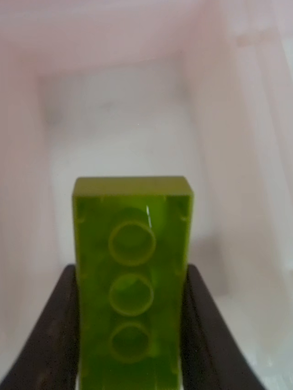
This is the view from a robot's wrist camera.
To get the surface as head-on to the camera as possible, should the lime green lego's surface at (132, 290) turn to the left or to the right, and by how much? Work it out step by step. Normal (right, down, forward): (0.06, 0.34, -0.94)
Result: turn it to the left by 1 degree
